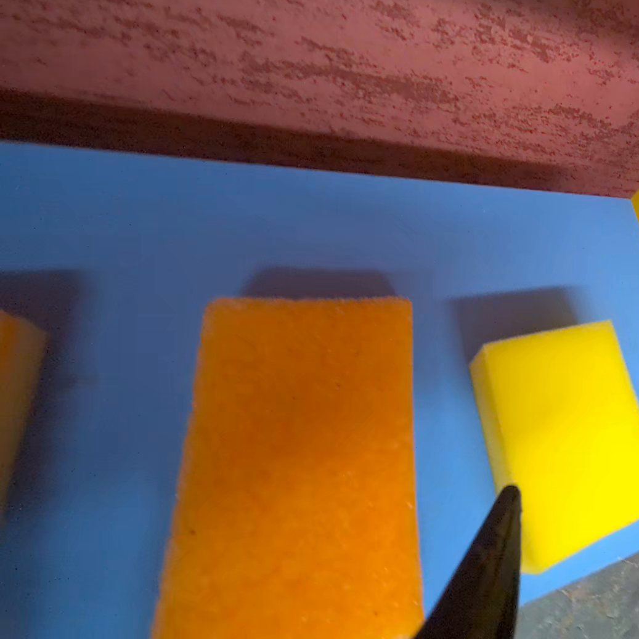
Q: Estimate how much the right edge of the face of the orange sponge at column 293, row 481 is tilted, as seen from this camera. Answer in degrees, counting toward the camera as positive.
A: 5
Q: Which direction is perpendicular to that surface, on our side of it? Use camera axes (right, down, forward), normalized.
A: [-0.05, -0.37, -0.93]
